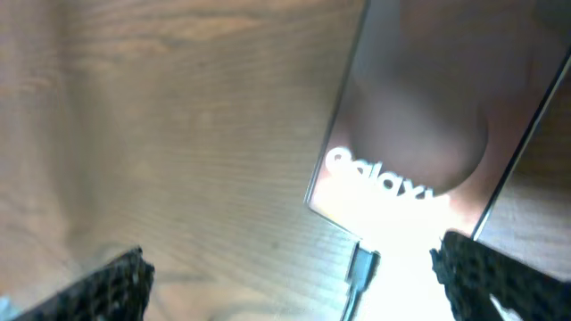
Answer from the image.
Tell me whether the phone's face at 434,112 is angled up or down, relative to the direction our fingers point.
up
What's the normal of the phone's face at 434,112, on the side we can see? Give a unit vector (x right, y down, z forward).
x=-0.53, y=0.09, z=-0.84
